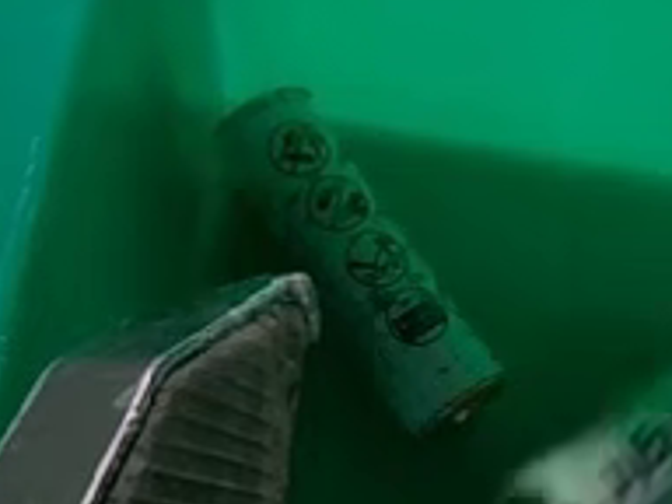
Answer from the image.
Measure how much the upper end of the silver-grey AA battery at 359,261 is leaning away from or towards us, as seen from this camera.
13 deg away

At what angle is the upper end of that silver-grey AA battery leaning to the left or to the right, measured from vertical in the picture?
35 deg left

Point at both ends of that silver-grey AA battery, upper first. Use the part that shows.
247,102 and 469,416

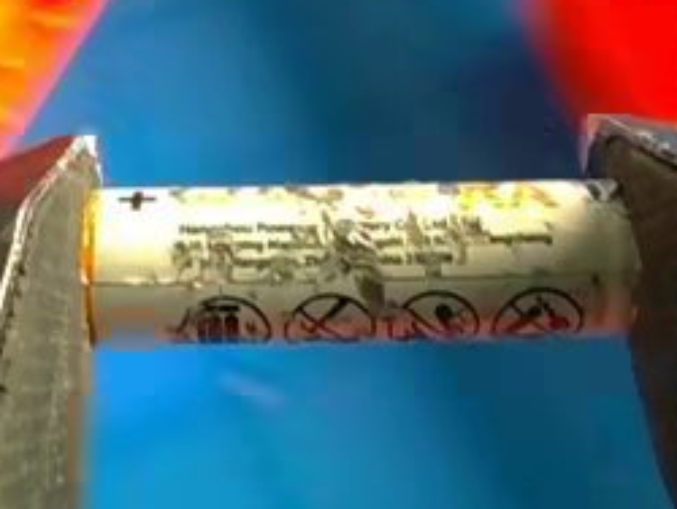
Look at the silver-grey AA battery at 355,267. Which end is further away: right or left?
right

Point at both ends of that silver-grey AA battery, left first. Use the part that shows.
87,279 and 637,253

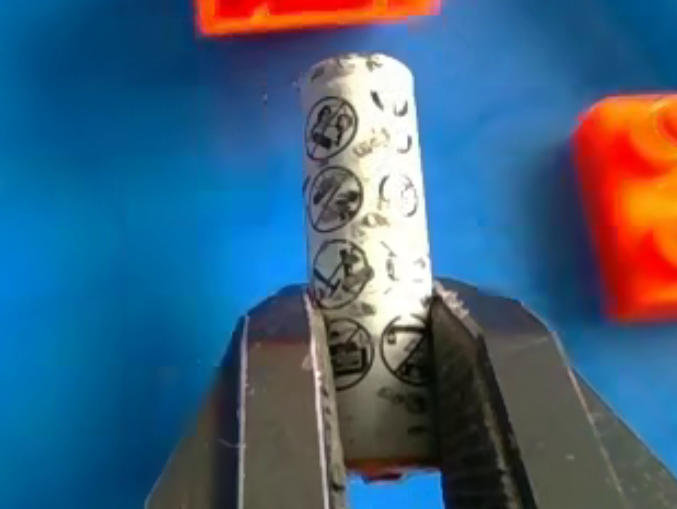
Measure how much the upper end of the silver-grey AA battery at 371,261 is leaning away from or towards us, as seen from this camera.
23 deg away

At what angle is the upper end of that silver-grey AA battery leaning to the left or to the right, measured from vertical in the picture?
6 deg left

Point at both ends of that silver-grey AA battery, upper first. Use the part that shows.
351,55 and 390,468

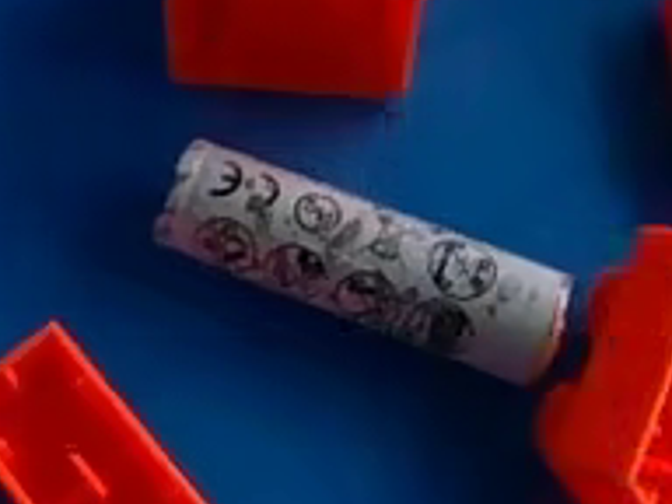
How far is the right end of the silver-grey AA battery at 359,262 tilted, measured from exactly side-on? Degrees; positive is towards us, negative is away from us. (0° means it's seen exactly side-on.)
3

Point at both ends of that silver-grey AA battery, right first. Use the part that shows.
558,341 and 169,188

